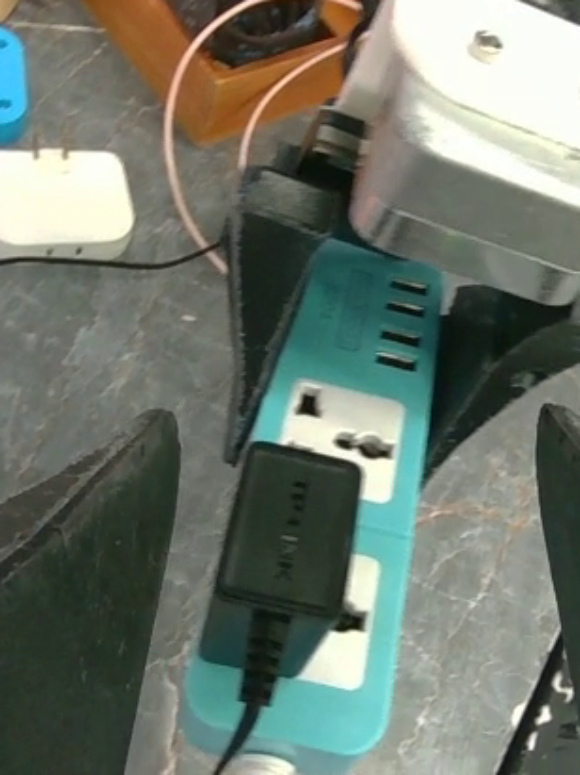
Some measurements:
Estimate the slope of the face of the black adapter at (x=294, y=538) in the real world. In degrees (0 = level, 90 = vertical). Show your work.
Normal (right, down, forward): x=0.13, y=-0.44, z=-0.89
Up: x=0.29, y=-0.42, z=-0.86
Result: 10 degrees

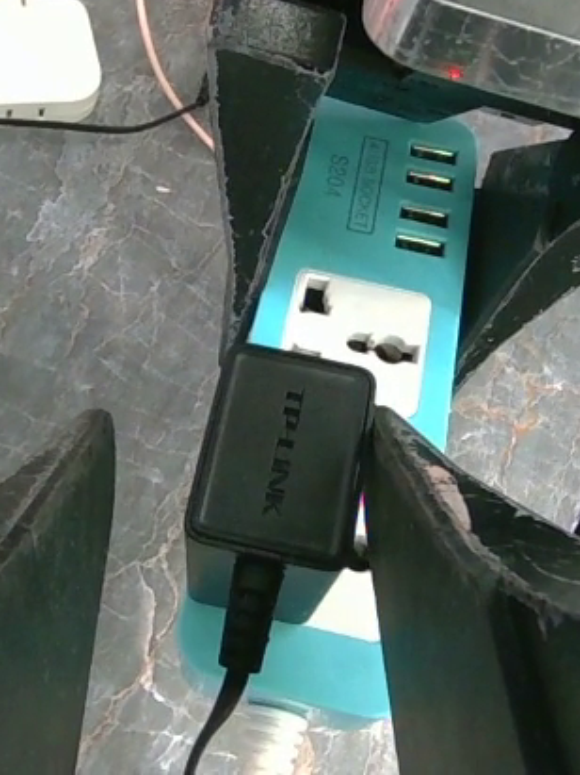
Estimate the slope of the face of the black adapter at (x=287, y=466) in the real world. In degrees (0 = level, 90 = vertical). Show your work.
Normal (right, down, forward): x=0.11, y=-0.26, z=-0.96
Up: x=0.34, y=-0.29, z=-0.90
Result: 13 degrees

